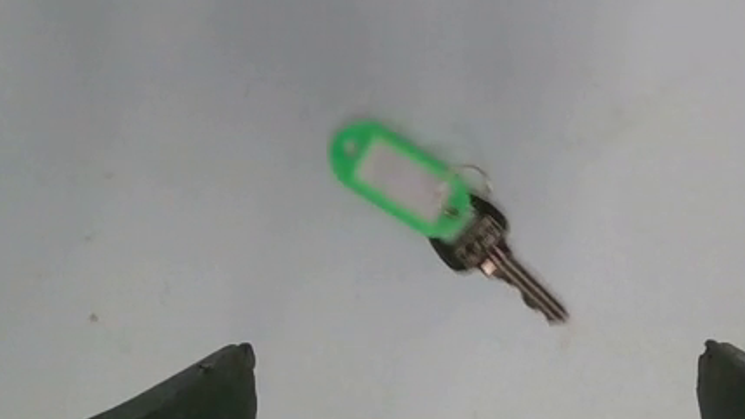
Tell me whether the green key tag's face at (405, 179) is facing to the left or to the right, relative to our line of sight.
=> to the left
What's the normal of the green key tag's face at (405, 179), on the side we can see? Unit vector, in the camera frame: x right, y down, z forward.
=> x=-0.23, y=0.08, z=-0.97
